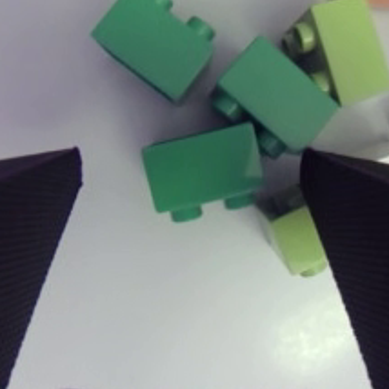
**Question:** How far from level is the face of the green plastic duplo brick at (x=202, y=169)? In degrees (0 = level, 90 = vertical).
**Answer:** 0°

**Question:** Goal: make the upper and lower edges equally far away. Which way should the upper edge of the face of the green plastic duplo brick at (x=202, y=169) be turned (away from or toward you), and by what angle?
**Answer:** Turn it 5° away from me

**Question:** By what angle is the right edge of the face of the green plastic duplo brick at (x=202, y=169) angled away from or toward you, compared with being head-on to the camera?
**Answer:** 2° away

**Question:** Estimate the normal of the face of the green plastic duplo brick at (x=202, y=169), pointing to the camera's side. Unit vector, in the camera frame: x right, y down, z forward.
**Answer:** (0.01, 0.15, -0.99)

